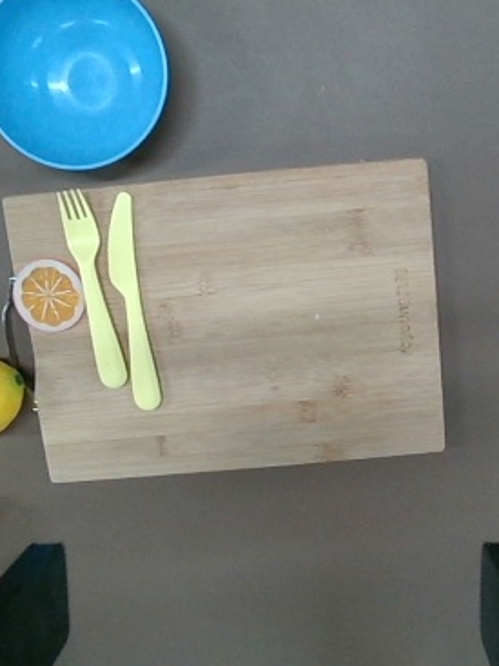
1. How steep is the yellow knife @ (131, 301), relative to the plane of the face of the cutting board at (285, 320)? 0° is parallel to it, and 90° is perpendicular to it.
0 degrees.
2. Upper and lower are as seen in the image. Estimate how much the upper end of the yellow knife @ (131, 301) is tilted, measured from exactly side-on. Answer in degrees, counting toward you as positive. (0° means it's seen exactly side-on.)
8
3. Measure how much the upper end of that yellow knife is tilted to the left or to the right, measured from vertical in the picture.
Left by 10 degrees.
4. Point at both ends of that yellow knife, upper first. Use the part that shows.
(111, 192) and (151, 409)
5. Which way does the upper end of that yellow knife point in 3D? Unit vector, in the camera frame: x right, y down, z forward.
(-0.15, -0.97, -0.21)
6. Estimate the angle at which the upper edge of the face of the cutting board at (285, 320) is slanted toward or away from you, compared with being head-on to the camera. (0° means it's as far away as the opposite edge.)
Toward by 12 degrees.
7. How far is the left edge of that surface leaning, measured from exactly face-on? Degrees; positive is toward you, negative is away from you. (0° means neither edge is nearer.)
-3
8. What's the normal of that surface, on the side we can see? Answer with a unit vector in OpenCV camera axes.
(-0.10, 0.22, -0.97)
